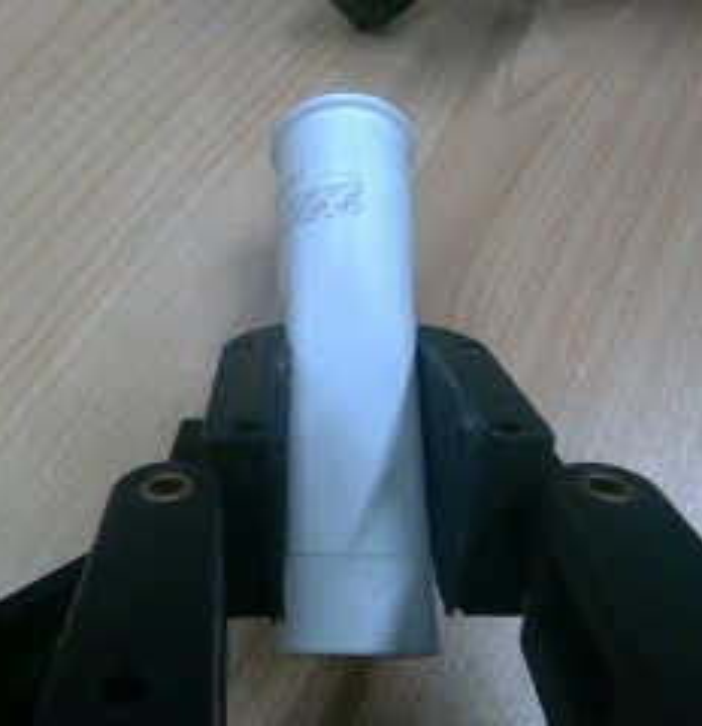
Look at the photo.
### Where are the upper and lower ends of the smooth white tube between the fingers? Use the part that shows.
(336, 94) and (366, 655)

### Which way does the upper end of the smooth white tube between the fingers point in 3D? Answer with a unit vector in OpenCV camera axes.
[-0.05, -0.94, 0.33]

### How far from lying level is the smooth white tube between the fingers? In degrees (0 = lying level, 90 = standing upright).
9°

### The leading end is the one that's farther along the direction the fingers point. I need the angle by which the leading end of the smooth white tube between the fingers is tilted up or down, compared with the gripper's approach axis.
up by 53°

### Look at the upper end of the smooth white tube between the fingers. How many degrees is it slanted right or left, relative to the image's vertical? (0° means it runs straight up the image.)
left by 3°

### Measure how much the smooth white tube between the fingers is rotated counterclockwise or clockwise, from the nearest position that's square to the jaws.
counterclockwise by 1°

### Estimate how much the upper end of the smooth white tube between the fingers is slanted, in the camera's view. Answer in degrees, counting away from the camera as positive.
22

